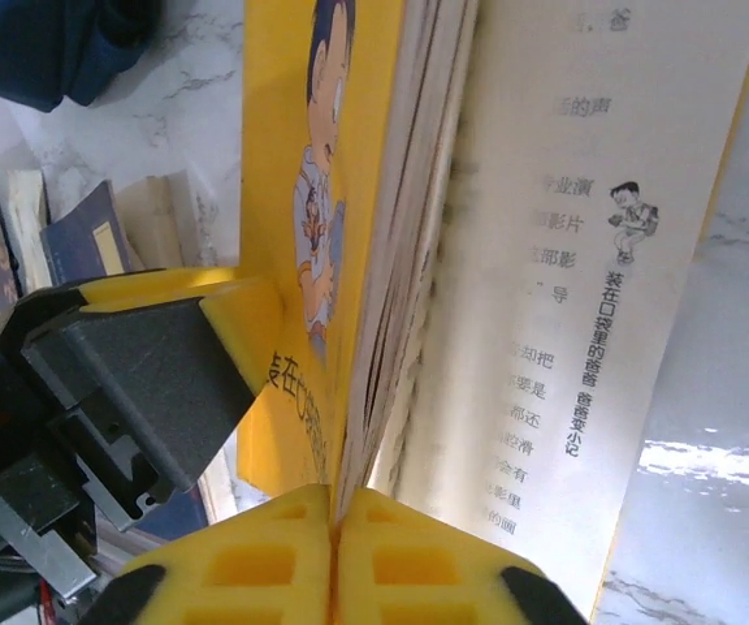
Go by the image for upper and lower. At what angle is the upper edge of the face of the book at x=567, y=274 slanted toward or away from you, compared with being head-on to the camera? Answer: Toward by 6 degrees
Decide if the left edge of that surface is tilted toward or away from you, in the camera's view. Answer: Away
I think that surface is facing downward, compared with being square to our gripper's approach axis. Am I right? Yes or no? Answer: No
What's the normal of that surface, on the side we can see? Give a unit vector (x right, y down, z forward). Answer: [-0.58, 0.17, -0.80]
